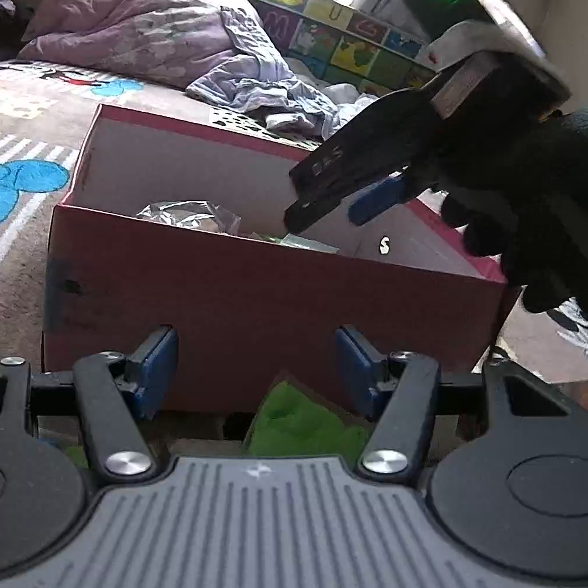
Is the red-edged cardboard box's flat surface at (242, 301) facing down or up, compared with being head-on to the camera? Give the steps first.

Normal (right, down, forward): x=0.30, y=0.56, z=-0.77
Result: Down

